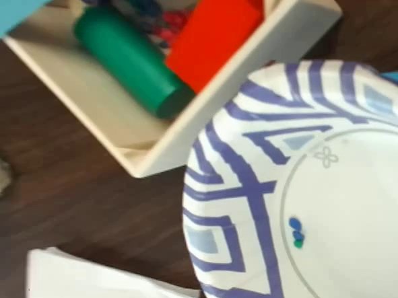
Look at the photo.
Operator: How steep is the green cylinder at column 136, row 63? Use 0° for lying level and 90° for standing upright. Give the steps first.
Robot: Ends: upper column 87, row 8; lower column 179, row 112
Axis, lower to upper (right, down, forward): [-0.61, -0.75, 0.27]
Up: [-0.54, 0.19, -0.82]
Result: 2 degrees
